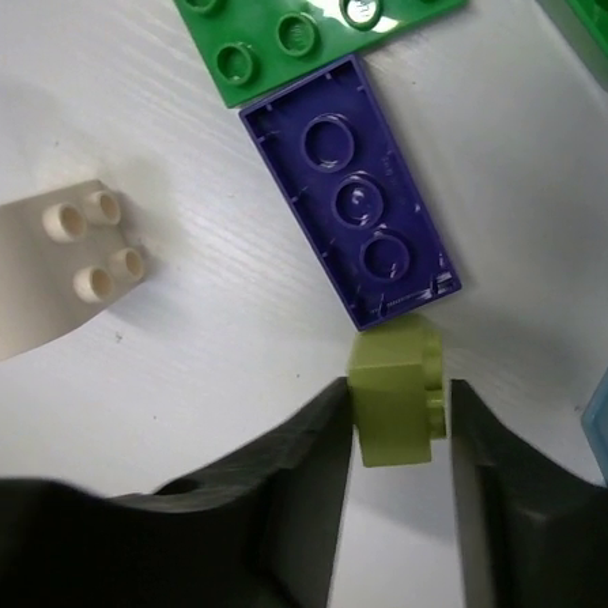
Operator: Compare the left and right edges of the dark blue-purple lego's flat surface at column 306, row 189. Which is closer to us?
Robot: right
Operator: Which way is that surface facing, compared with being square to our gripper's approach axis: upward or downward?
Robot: up
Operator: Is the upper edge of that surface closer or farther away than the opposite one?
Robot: closer
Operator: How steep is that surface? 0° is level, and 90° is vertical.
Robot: 2°
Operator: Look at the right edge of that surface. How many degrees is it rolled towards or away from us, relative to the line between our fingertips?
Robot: away by 2°
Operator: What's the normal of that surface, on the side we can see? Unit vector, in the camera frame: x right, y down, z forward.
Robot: (-0.18, 0.38, -0.91)
